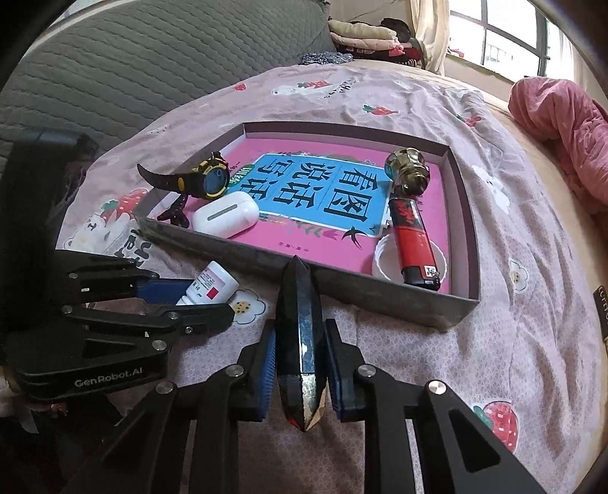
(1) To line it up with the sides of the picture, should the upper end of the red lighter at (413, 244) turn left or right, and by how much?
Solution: turn it right by 12 degrees
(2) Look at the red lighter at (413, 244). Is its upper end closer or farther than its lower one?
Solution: farther
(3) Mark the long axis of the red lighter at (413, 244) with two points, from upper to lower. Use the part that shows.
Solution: (400, 195) and (422, 294)
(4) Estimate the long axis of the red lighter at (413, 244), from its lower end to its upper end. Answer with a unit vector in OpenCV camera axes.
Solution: [0.14, -0.74, 0.66]
